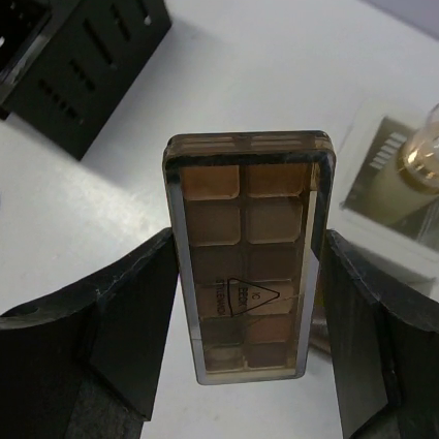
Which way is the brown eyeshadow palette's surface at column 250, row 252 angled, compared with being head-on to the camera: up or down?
Down

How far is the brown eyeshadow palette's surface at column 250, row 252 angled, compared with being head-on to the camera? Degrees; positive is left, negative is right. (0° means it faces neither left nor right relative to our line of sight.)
1

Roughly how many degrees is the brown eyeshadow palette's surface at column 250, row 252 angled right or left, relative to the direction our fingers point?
1 degree right

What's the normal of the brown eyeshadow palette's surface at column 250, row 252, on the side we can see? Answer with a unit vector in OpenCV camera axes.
(-0.08, 0.64, -0.76)

